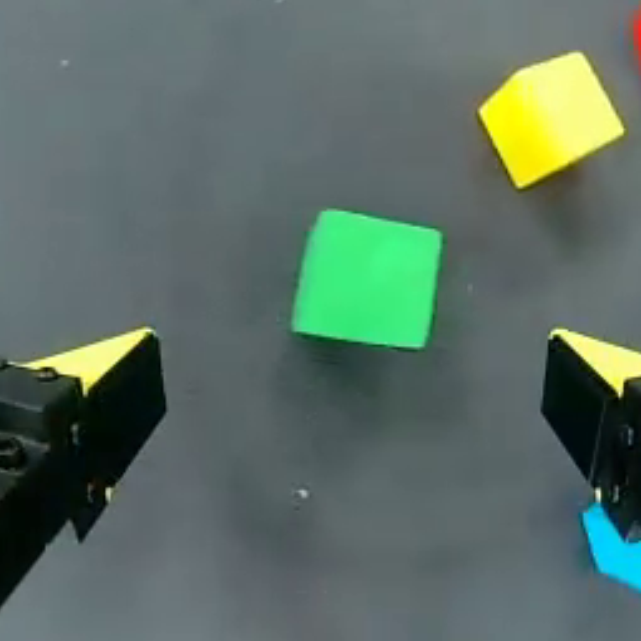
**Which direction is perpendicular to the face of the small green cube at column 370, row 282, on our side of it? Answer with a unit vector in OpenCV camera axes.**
(0.13, -0.01, -0.99)

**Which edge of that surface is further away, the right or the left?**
Right

